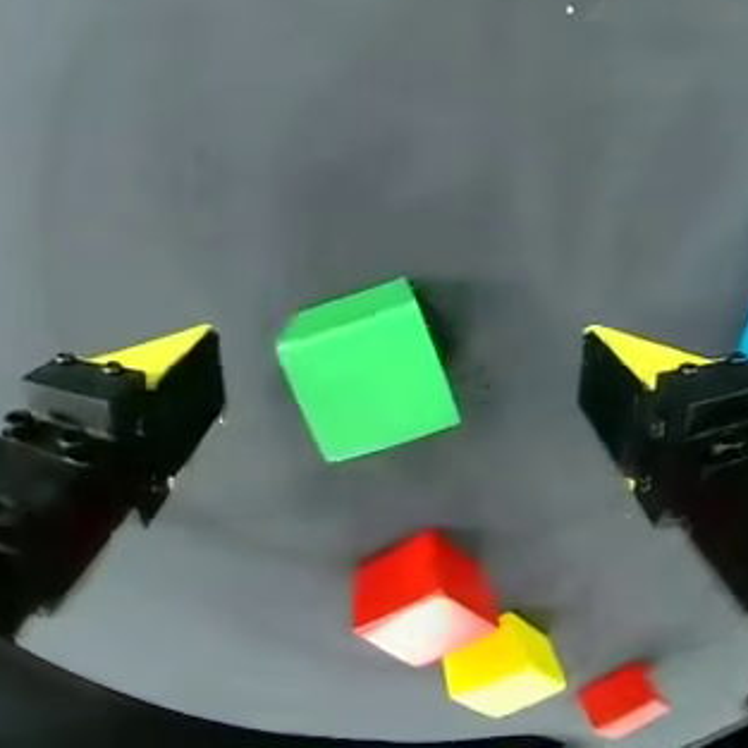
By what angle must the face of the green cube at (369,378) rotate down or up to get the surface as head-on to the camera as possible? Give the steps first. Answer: Normal (right, down, forward): x=0.00, y=0.35, z=-0.94
Result: turn it 21° up
